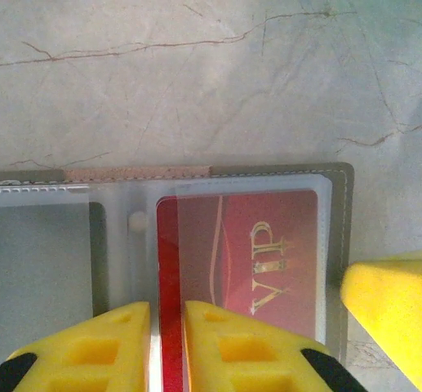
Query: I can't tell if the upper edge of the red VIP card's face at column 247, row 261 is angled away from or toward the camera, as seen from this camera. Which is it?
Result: toward
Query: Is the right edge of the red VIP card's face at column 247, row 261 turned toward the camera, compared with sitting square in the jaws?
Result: no
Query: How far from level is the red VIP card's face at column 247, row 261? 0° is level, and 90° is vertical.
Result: 1 deg
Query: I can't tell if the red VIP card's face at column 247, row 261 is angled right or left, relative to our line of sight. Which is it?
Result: right
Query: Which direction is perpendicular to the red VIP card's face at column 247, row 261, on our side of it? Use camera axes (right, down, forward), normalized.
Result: (0.48, 0.09, -0.87)
